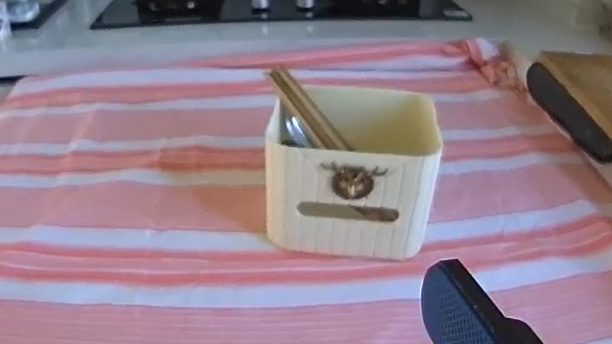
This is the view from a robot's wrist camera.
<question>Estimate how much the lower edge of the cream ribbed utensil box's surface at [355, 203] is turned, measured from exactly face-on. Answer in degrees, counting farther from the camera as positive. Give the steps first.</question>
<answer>Normal (right, down, forward): (-0.11, 0.57, -0.82)
Result: 38</answer>
